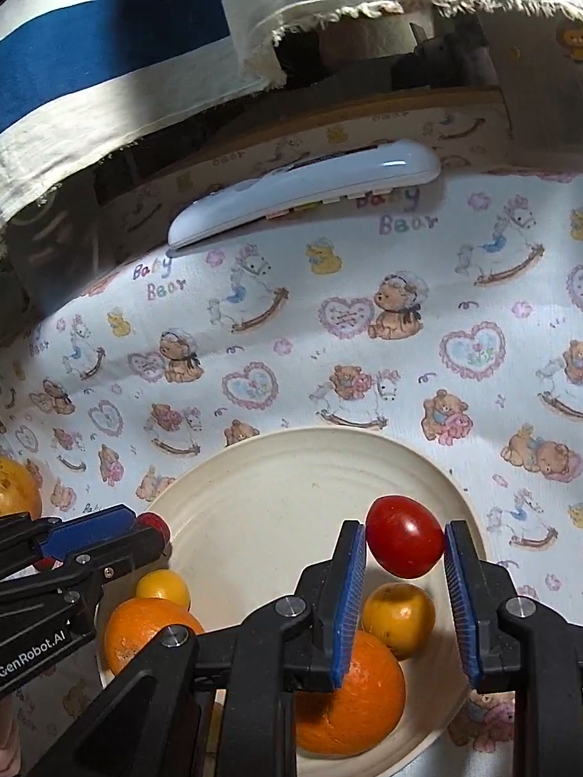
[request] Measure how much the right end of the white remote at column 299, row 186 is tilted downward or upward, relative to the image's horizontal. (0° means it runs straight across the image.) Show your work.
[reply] Ends: right column 439, row 159; left column 166, row 235
Result: 16 deg upward
